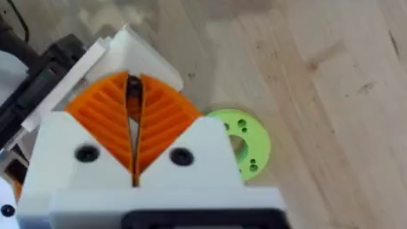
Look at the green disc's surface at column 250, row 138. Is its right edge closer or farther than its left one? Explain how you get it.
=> Normal (right, down, forward): [0.17, 0.31, -0.93]
Result: Farther.
